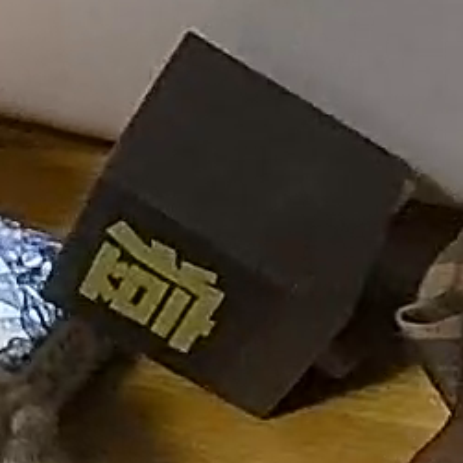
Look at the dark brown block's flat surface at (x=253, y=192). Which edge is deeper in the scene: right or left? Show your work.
Normal (right, down, forward): x=0.33, y=-0.50, z=-0.80
Result: the right edge
